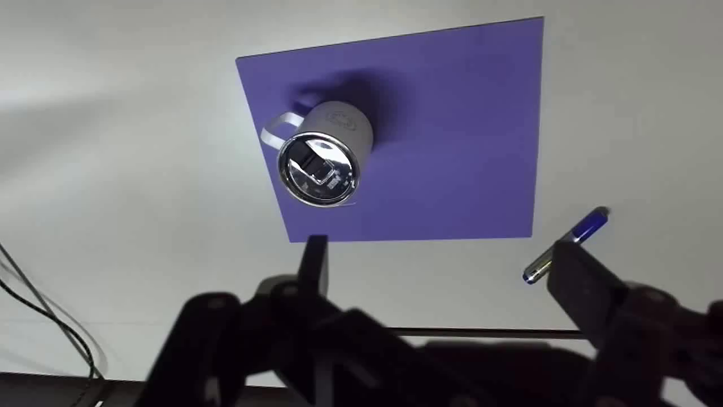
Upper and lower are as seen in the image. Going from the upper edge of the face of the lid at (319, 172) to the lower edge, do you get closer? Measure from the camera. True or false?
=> false
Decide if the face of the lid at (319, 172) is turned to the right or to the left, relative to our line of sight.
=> left
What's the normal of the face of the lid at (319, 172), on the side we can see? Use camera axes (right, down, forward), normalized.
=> (-0.23, 0.48, -0.84)
